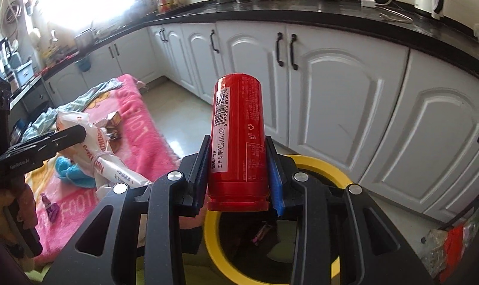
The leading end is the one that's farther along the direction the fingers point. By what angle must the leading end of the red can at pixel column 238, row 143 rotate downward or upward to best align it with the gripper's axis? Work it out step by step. Ends: upper column 238, row 73; lower column 238, row 212
Axis, lower to upper (right, down, forward): x=-0.01, y=-0.94, z=0.34
Fingers: x=-0.01, y=-0.49, z=0.87
Result: turn it 41° down
